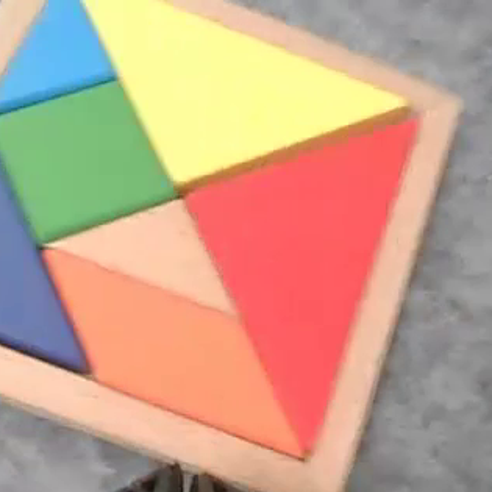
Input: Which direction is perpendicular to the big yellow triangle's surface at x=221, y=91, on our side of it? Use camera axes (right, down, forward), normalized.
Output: x=0.15, y=-0.45, z=-0.88
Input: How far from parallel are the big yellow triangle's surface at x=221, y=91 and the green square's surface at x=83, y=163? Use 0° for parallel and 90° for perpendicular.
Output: 1°
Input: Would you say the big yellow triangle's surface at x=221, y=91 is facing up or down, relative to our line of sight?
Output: Up
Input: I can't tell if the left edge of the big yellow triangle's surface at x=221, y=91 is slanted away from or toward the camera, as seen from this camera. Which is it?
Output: Toward the camera
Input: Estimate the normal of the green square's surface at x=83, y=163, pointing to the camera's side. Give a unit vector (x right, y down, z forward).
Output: x=0.13, y=-0.46, z=-0.88
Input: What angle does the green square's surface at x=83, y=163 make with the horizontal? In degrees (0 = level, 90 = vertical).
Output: 3°
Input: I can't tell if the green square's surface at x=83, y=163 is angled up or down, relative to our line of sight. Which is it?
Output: Up
